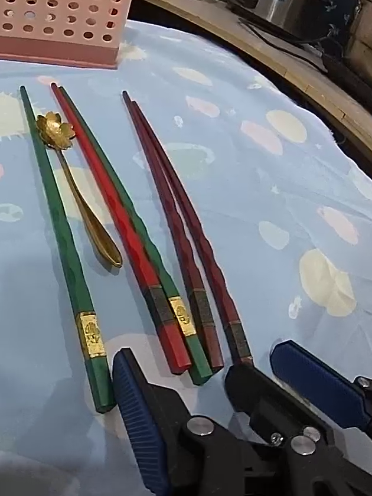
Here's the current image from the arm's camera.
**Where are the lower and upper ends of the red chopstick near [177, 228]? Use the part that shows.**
[214, 372] and [125, 90]

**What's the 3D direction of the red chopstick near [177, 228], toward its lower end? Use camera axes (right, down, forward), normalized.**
x=0.24, y=0.77, z=-0.60

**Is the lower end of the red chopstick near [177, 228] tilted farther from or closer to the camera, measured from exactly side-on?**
Closer

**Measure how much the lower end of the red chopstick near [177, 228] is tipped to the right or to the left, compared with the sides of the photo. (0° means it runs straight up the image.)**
Right by 17 deg

